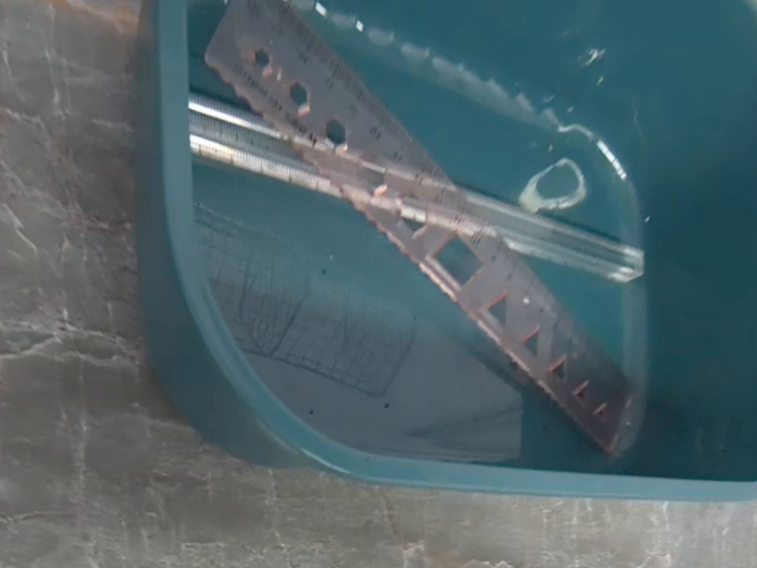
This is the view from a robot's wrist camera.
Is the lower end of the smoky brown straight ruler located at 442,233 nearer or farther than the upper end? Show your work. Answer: Ends: lower 639,436; upper 225,9
Axis, upper to lower (right, down, forward): [0.74, 0.61, 0.29]
Result: farther
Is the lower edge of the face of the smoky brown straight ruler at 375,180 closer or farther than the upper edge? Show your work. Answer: Normal (right, down, forward): [0.58, -0.34, -0.74]
Result: closer
